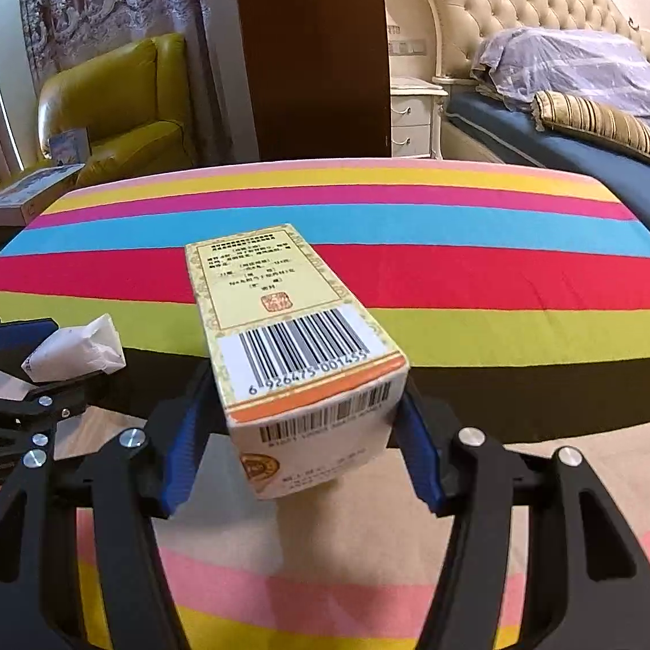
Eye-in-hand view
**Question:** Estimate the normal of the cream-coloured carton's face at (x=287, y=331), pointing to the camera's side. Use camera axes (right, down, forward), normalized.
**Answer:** (0.01, -0.73, -0.69)

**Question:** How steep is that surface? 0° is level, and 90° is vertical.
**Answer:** 6 deg

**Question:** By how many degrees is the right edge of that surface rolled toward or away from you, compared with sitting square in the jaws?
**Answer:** 2 deg toward

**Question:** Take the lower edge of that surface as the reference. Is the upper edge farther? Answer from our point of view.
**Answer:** yep

